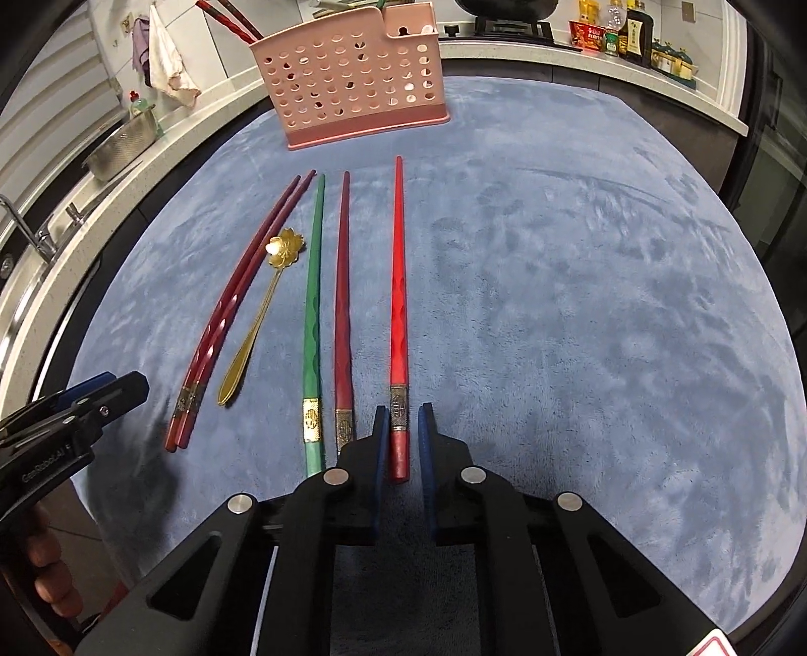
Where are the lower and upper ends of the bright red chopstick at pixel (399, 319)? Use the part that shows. (400, 483) and (398, 156)
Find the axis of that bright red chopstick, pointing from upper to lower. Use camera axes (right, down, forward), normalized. [0.01, 0.84, -0.55]
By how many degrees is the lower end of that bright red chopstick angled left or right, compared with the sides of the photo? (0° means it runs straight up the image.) 0 degrees
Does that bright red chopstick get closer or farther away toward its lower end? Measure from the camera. closer
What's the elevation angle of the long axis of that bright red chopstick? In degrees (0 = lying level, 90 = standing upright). 1 degree
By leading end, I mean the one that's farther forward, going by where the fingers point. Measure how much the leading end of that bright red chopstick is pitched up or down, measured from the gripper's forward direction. 44 degrees up
